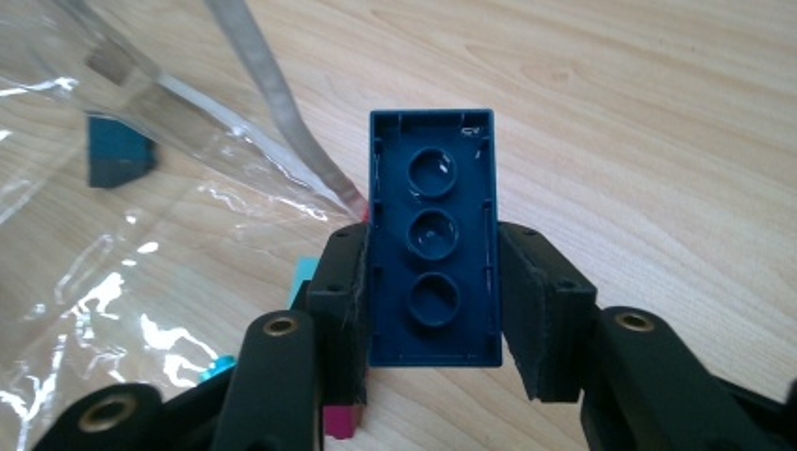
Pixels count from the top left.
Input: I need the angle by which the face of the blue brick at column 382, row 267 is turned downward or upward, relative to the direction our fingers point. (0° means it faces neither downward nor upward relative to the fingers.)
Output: 28° up
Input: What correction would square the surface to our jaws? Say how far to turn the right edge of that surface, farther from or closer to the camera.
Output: turn it 2° farther from the camera
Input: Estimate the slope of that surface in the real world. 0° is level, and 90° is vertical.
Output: 13°
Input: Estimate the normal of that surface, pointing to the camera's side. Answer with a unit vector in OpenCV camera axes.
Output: (-0.02, -0.19, -0.98)
